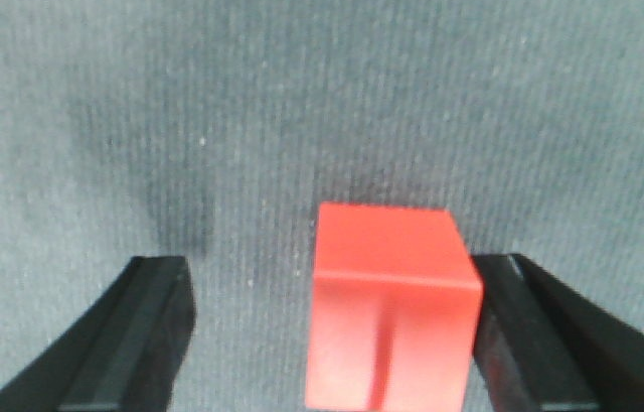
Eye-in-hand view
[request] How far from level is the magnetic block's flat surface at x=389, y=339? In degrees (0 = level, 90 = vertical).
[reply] 4°
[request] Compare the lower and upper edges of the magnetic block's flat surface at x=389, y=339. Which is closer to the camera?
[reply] Upper
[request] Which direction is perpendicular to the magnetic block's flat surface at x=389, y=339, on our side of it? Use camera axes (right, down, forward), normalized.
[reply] (-0.07, 0.38, -0.92)
